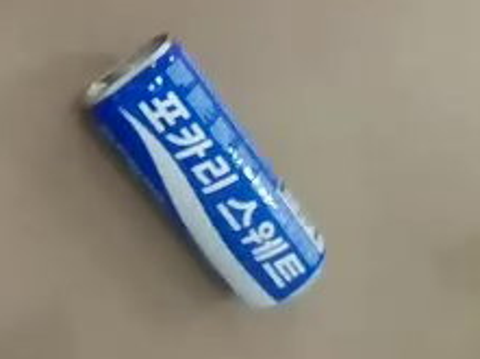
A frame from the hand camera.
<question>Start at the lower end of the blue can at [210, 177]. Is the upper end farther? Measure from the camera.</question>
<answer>nope</answer>
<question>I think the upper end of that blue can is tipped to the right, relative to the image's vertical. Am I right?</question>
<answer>nope</answer>
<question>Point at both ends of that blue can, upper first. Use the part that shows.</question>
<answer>[123, 61] and [297, 293]</answer>
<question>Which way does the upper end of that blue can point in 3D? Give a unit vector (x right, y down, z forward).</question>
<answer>x=-0.56, y=-0.76, z=-0.32</answer>
